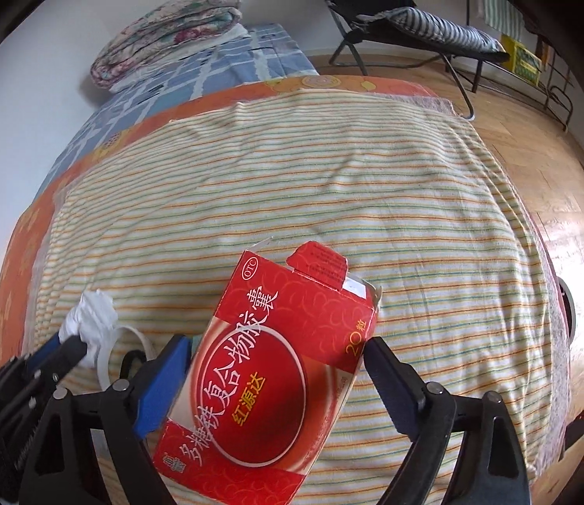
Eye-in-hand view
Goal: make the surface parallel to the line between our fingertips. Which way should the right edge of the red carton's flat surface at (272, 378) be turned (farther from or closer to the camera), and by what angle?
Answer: turn it 1 deg closer to the camera
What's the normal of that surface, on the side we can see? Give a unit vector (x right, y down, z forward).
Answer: (0.09, -0.40, -0.91)
